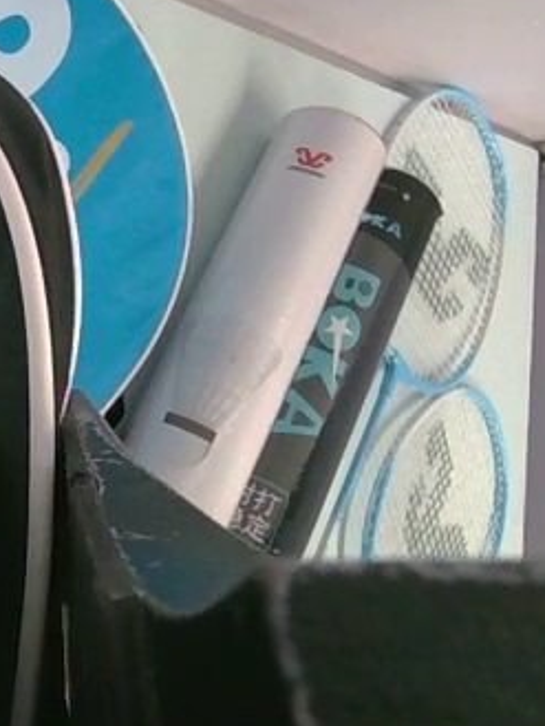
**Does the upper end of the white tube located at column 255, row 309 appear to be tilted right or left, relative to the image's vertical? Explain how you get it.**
Ends: upper column 346, row 112; lower column 167, row 497
Result: Right.

